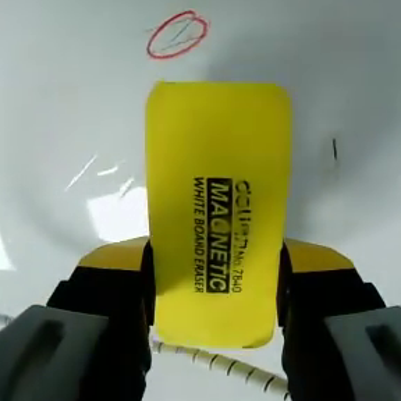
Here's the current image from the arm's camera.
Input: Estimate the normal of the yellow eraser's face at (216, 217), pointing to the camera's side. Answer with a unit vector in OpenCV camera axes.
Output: (-0.06, 0.29, -0.96)
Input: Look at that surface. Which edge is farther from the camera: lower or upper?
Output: Lower
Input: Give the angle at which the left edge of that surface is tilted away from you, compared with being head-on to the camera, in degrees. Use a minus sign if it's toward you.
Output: 1
